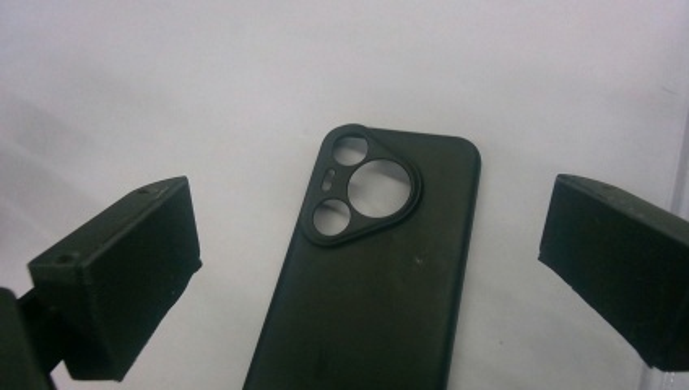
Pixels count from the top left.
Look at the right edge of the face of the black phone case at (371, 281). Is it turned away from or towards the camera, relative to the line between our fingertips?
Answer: Towards
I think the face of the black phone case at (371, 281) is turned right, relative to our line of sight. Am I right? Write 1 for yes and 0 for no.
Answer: 0
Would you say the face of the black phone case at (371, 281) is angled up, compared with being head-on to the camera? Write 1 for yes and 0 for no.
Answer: 1
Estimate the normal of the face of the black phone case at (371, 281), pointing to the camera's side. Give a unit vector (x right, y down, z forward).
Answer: x=-0.23, y=-0.40, z=-0.89
